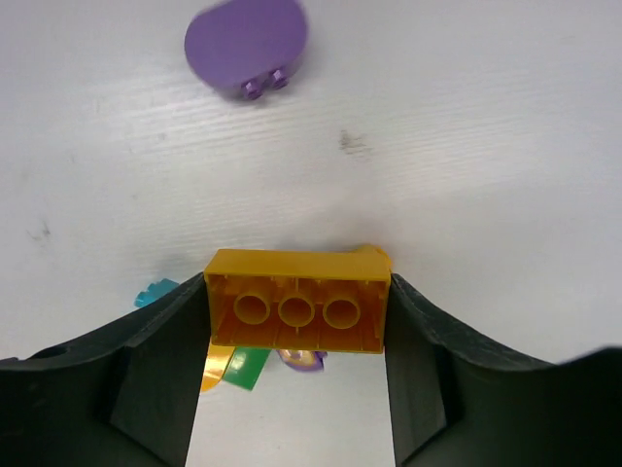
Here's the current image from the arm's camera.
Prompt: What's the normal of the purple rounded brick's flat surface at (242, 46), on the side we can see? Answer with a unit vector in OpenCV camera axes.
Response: [0.04, 0.22, -0.98]

